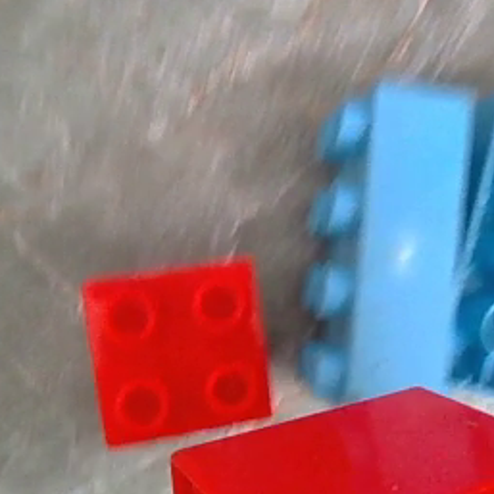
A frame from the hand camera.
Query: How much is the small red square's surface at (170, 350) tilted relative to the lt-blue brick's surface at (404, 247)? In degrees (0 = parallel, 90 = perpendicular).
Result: 1 degree
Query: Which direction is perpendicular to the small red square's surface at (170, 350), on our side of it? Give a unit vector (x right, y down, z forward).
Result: x=0.09, y=-0.04, z=-1.00
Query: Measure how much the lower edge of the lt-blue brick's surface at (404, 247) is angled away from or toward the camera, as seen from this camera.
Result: toward the camera by 2 degrees
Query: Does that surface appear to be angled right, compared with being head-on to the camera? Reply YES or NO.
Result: YES
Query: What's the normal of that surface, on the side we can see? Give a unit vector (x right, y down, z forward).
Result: x=0.08, y=-0.03, z=-1.00
